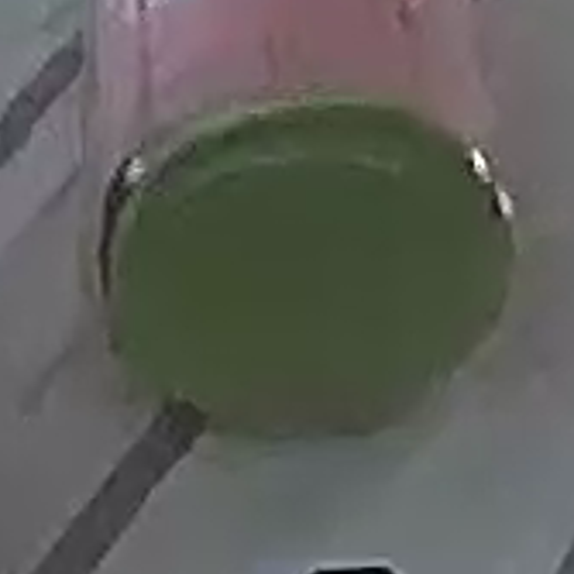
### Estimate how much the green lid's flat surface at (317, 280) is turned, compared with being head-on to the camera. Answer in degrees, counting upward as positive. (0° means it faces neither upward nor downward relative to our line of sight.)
-42

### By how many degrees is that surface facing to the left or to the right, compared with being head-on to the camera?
Right by 7°

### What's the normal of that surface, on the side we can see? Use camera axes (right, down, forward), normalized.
[0.08, 0.66, -0.74]

